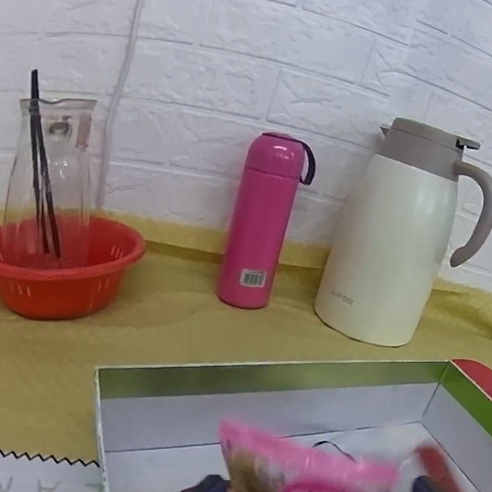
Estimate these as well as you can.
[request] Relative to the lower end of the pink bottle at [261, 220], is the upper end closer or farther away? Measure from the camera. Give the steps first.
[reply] Ends: upper [286, 134]; lower [239, 307]
Axis, lower to upper (right, down, forward): x=0.23, y=-0.95, z=-0.22
Result: closer
